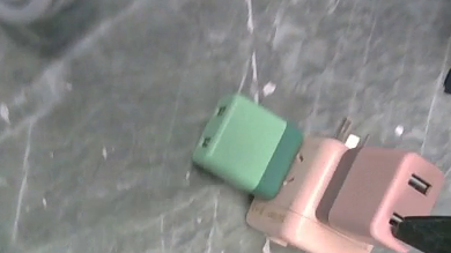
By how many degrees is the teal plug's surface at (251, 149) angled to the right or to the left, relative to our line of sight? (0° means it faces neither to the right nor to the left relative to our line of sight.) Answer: to the right by 25°
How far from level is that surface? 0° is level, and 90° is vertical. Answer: 5°
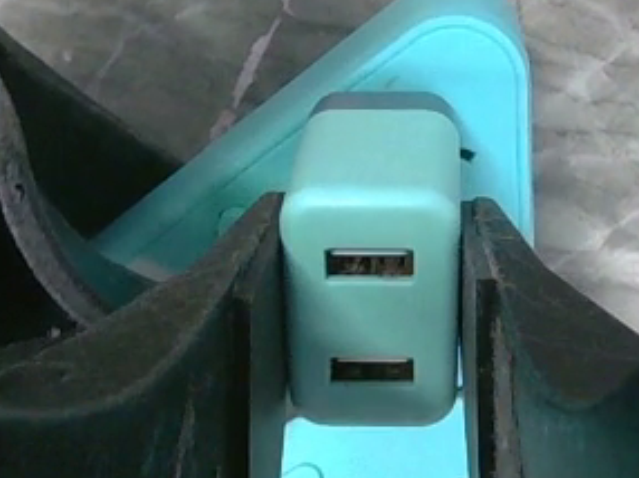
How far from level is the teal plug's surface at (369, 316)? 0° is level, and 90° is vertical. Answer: 11°
